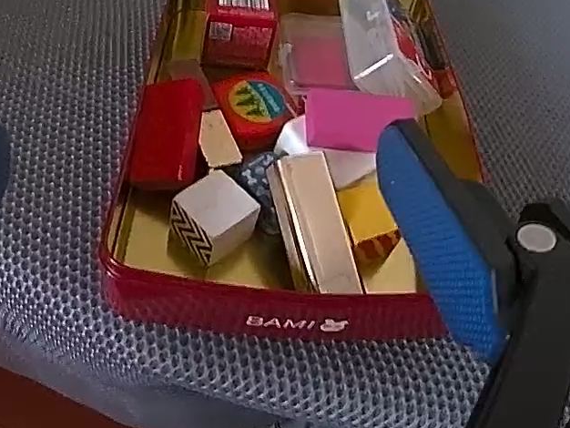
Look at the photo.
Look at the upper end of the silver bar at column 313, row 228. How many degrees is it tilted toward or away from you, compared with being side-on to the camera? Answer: 9 degrees away.
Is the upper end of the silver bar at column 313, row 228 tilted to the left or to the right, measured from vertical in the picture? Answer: Left.
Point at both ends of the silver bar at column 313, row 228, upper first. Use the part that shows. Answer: column 289, row 155 and column 337, row 302
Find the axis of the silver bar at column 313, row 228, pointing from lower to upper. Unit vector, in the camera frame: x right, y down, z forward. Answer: (-0.30, -0.93, 0.19)
